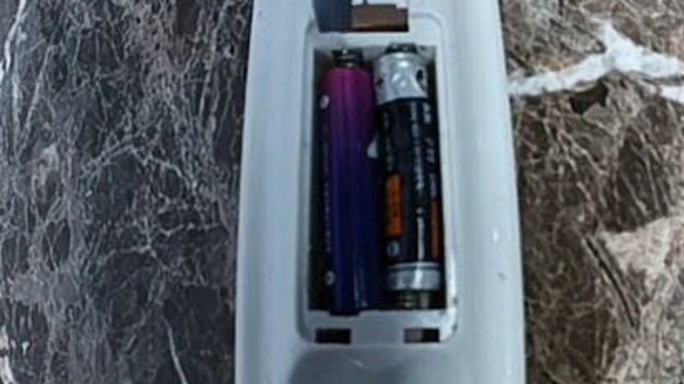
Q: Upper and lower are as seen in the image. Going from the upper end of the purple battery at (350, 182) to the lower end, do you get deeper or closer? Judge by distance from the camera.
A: Closer.
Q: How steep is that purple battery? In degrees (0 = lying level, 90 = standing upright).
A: 15 degrees.
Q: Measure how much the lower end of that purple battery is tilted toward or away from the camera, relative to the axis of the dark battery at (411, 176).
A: 0 degrees.
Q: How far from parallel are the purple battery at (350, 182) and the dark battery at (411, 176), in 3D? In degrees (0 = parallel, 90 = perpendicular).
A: 0 degrees.
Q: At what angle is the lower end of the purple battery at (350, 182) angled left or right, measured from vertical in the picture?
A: Right by 1 degree.
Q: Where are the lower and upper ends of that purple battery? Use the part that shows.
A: (353, 313) and (347, 52)
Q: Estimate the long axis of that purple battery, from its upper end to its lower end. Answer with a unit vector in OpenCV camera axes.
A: x=0.02, y=0.97, z=-0.26
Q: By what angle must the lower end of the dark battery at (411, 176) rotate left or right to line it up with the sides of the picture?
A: Turn it left by 3 degrees.
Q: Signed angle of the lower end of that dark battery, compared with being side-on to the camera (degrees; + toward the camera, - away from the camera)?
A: 17
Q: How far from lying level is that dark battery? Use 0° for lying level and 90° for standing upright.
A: 15 degrees.
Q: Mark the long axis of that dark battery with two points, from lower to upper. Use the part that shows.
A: (418, 308) and (403, 45)
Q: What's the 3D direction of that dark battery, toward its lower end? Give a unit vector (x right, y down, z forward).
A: x=0.02, y=0.97, z=-0.26
